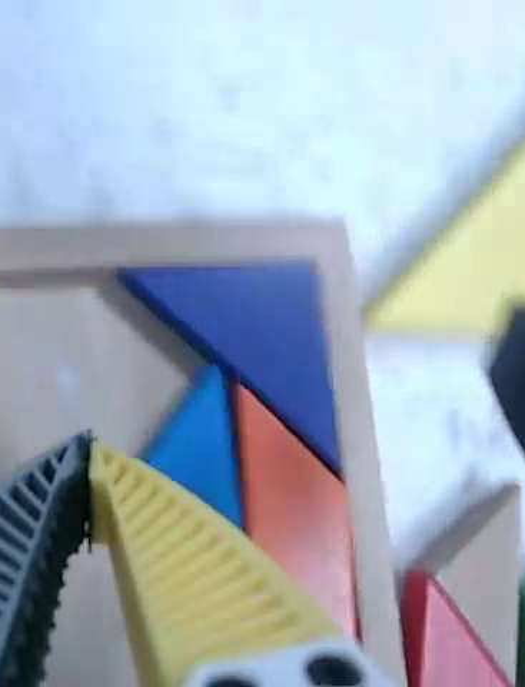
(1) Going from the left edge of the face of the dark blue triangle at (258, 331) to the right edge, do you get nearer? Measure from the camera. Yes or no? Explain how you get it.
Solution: Normal (right, down, forward): x=0.41, y=-0.08, z=-0.91
Result: No
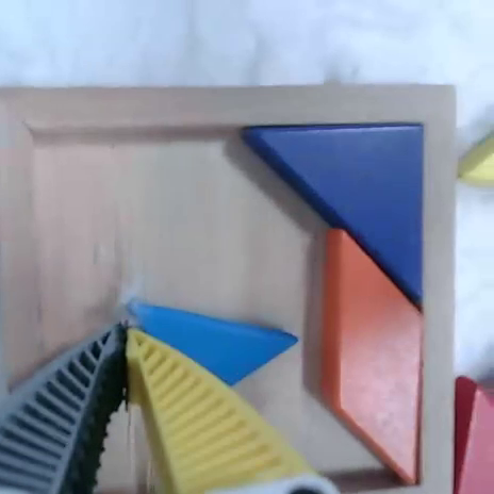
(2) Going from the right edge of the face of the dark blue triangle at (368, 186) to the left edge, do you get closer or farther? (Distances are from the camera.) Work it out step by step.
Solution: Normal (right, down, forward): x=0.27, y=0.12, z=-0.96
Result: Closer
